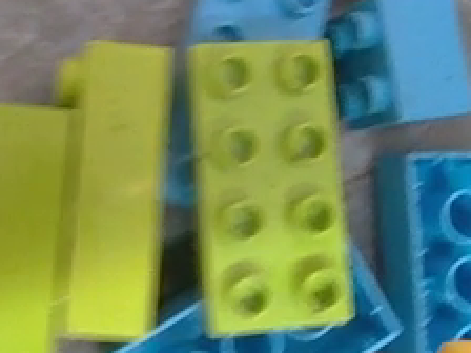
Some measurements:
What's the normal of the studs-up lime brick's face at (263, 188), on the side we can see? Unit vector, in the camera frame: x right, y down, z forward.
(0.24, -0.02, -0.97)
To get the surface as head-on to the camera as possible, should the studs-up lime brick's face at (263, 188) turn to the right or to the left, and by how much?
turn it left by 16 degrees
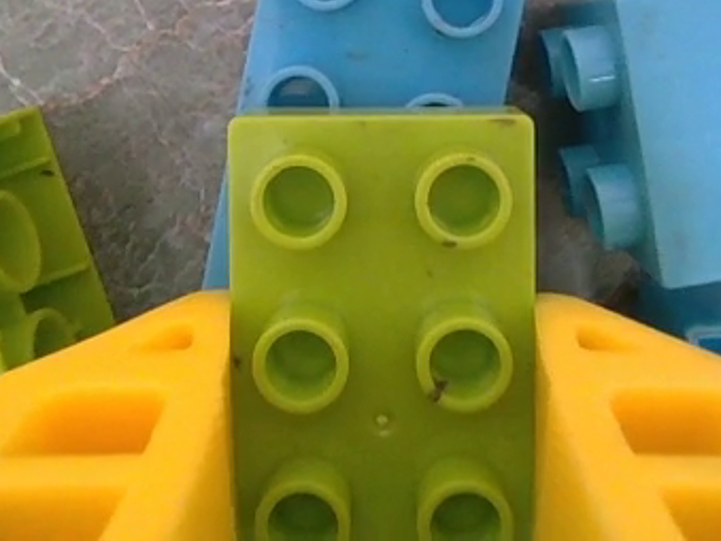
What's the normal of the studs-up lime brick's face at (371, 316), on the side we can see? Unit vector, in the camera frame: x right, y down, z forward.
(-0.04, 0.25, -0.97)
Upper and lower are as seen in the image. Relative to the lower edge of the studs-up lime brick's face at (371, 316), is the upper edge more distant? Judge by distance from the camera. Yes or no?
no
